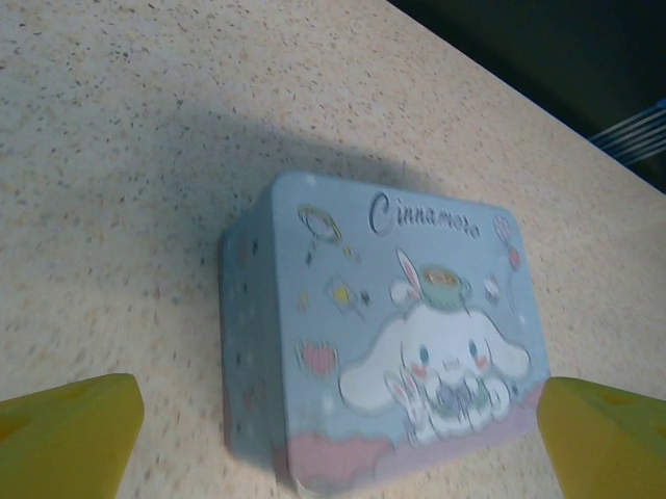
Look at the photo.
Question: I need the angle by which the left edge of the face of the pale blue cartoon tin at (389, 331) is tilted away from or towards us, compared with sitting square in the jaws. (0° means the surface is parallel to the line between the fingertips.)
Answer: 33 degrees towards.

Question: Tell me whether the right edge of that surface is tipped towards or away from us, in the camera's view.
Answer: Away.

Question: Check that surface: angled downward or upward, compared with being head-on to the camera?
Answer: Up.

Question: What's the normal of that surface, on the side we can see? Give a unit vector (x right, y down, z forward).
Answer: (0.53, -0.26, -0.81)

